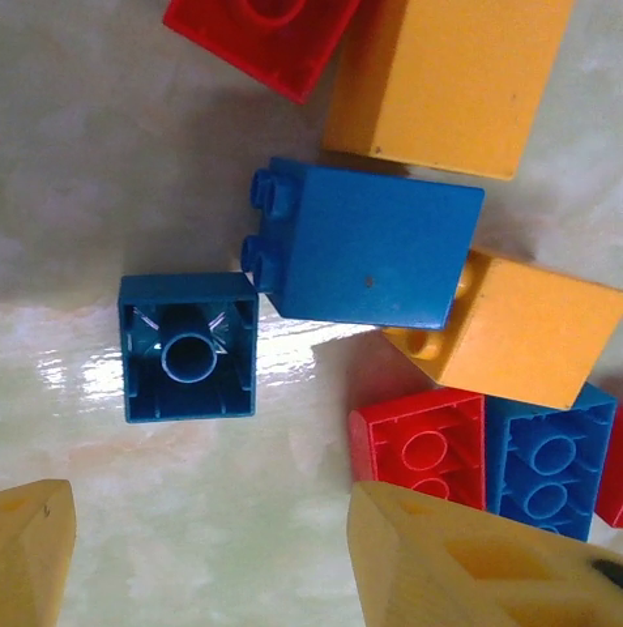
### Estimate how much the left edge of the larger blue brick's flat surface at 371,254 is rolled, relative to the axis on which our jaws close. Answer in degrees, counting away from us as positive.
-6

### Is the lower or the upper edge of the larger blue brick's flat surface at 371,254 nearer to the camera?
Upper

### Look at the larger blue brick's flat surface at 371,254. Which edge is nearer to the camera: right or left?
Left

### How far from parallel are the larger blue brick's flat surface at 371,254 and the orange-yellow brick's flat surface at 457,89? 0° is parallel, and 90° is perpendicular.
1°

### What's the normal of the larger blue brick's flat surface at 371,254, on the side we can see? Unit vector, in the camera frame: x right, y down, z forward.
[0.28, 0.35, -0.90]

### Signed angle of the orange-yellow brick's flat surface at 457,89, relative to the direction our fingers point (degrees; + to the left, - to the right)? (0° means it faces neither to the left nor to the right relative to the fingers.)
-7

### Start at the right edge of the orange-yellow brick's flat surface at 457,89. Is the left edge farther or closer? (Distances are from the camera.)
Closer

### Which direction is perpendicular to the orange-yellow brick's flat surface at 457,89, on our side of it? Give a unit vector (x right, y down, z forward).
[0.29, 0.34, -0.89]

